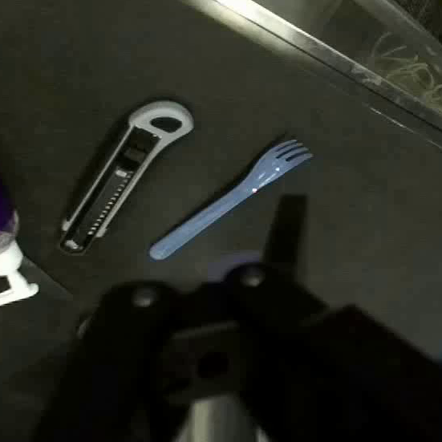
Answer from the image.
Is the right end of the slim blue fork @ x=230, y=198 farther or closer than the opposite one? Closer
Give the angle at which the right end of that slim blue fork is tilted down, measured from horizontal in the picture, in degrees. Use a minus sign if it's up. -37
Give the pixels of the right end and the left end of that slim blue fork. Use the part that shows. x=303, y=143 and x=152, y=258
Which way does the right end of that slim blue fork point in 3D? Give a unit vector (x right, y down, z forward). (0.73, -0.57, -0.38)
